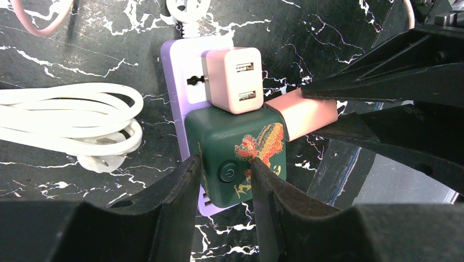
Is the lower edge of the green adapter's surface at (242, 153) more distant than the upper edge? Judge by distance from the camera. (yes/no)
Yes.

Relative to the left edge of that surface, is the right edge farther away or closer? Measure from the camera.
Farther away.

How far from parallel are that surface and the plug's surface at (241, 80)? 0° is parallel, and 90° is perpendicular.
3 deg.

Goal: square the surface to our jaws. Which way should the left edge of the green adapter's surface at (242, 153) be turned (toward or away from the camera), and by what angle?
Turn it 21 deg away from the camera.

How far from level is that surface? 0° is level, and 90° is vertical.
5 deg.

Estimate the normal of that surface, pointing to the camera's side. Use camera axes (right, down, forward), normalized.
[0.38, 0.27, -0.88]

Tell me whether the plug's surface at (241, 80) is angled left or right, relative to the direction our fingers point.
Right.

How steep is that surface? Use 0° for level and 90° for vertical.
2 deg.

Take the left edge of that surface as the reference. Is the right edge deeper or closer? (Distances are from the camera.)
Deeper.

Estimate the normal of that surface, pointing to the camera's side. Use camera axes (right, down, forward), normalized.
[0.43, 0.26, -0.86]

